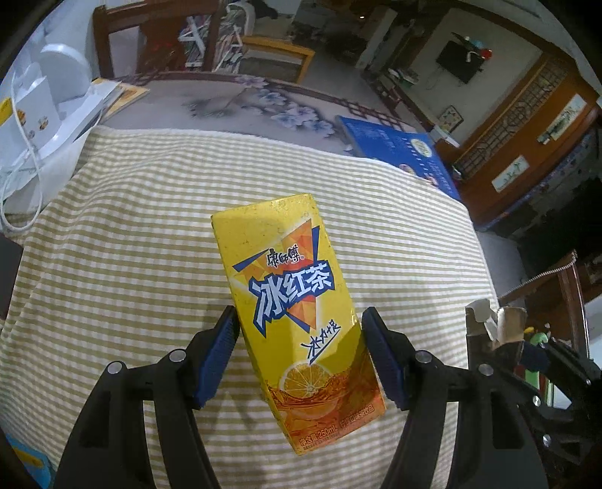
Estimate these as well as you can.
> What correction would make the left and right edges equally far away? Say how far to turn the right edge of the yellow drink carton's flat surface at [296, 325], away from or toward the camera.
turn it 13° toward the camera
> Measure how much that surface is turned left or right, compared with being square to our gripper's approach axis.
16° right
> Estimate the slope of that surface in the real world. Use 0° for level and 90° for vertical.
14°
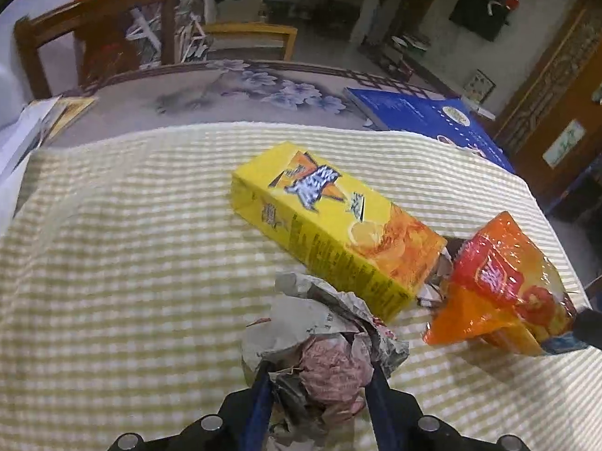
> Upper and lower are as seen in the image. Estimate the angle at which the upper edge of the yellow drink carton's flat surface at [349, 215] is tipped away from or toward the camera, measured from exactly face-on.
43° away
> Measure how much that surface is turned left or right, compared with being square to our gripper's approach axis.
14° right
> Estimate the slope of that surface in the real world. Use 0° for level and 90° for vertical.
3°
